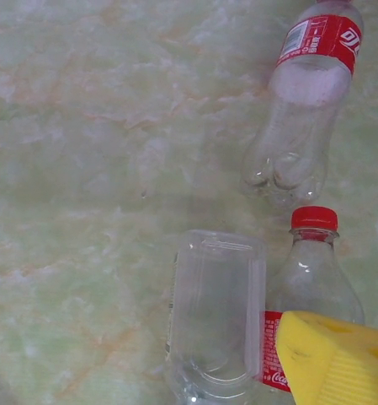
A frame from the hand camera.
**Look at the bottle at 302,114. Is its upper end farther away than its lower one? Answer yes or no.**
yes

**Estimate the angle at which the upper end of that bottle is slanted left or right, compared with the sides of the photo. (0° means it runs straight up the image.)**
18 degrees right

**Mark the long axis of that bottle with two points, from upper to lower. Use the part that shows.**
339,0 and 272,207

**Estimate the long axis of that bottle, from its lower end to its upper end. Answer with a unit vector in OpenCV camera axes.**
[0.34, -0.89, 0.31]

